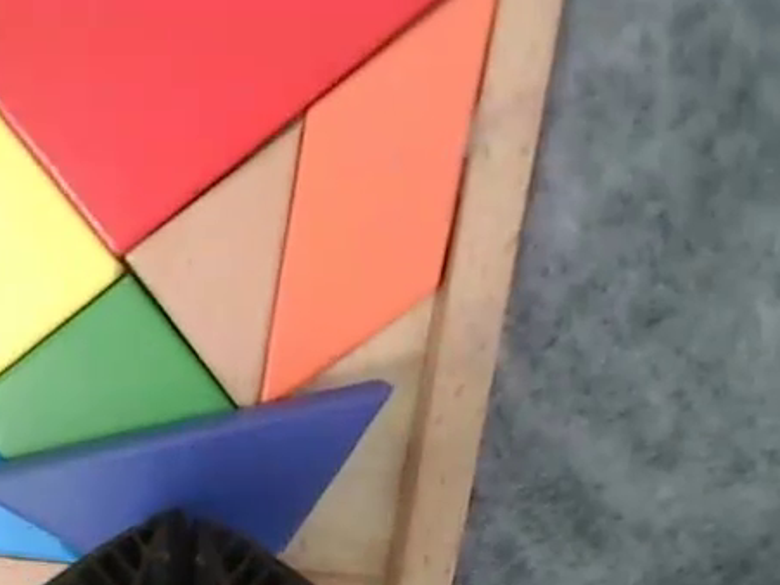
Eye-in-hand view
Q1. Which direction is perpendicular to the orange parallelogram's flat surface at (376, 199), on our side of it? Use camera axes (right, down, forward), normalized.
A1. x=0.22, y=0.07, z=-0.97

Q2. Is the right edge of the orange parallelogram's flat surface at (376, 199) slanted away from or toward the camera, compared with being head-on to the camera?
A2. Away.

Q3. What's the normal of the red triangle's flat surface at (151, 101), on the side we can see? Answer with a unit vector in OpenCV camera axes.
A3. x=0.20, y=0.06, z=-0.98

